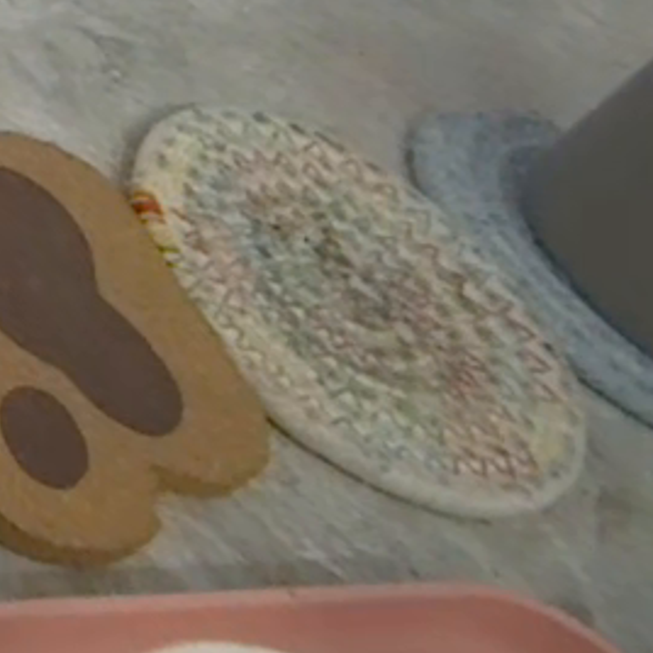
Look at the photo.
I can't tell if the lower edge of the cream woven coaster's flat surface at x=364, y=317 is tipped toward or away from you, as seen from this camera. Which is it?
toward
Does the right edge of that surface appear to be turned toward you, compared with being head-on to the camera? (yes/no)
no
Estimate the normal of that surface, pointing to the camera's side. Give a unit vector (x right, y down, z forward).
(0.59, -0.55, -0.59)
